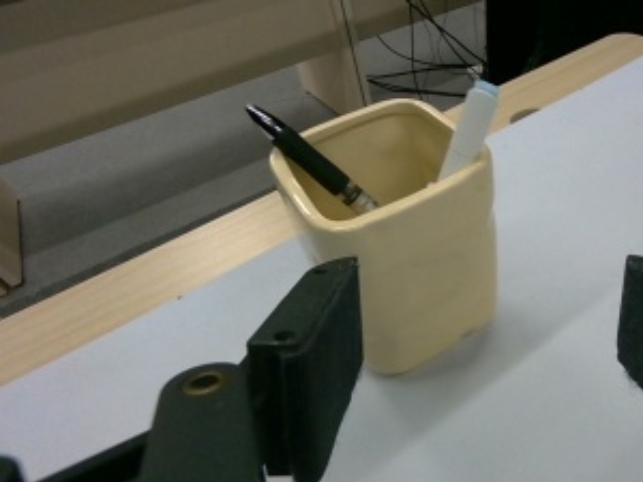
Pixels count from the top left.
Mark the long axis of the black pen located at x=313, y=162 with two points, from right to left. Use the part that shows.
x=372, y=213 and x=247, y=105
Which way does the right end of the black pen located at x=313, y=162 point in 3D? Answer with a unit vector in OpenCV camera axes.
[0.76, 0.62, 0.19]
